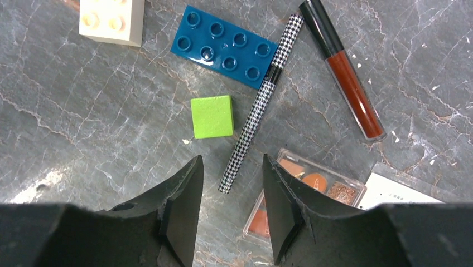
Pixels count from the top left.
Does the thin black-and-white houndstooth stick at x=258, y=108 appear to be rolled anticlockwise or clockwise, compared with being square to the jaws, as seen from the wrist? clockwise
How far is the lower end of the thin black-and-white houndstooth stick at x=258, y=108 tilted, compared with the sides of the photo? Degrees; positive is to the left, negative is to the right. 23
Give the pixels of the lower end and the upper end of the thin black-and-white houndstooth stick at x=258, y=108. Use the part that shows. x=222, y=192 and x=298, y=14
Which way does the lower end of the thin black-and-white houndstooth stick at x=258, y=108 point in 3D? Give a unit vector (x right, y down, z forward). [-0.38, 0.91, 0.18]
